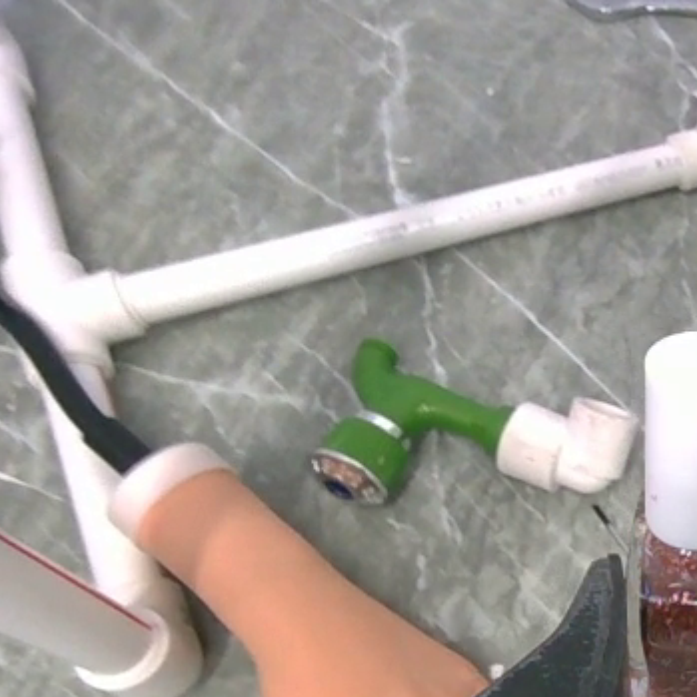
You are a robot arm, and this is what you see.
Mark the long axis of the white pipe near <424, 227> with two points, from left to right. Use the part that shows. <124, 304> and <683, 161>
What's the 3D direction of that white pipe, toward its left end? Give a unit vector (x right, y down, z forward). (-0.95, 0.32, 0.02)
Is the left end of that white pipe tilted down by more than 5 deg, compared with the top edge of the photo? yes
